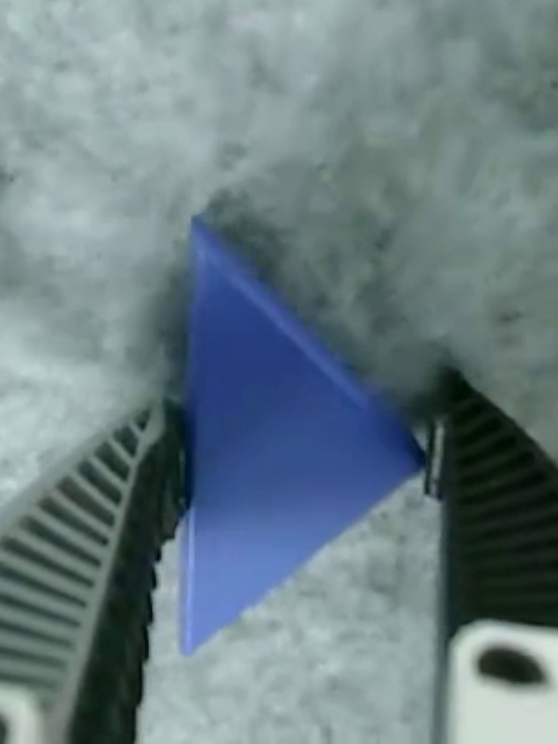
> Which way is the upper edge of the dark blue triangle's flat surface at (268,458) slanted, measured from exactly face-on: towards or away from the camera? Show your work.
Normal (right, down, forward): x=0.05, y=0.44, z=-0.90
Result: towards
